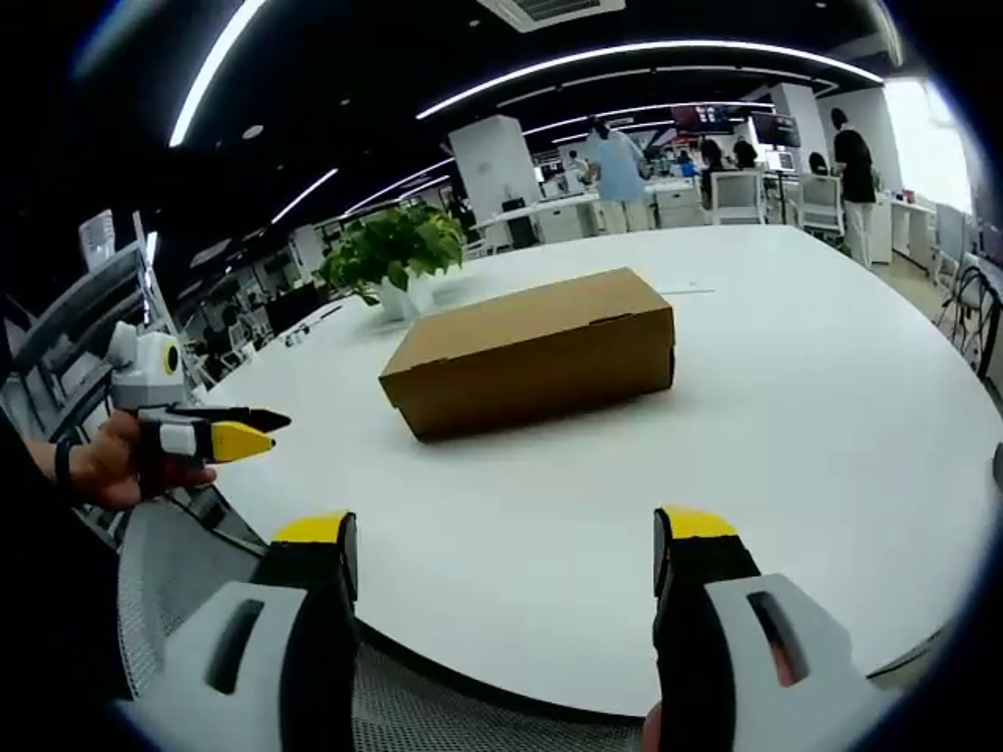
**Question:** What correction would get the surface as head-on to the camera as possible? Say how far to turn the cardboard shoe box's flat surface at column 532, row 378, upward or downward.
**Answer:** Turn it up by 34 deg.

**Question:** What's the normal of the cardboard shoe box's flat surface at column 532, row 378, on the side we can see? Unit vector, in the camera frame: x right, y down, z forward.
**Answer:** (-0.06, 0.55, -0.83)

